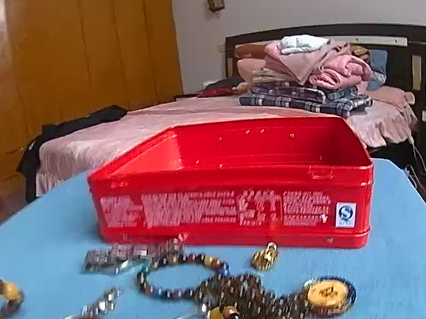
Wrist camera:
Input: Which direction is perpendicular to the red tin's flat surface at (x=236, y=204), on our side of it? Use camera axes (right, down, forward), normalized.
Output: (-0.25, 0.26, -0.93)
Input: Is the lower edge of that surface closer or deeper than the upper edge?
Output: deeper
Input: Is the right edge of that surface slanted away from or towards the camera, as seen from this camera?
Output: towards the camera
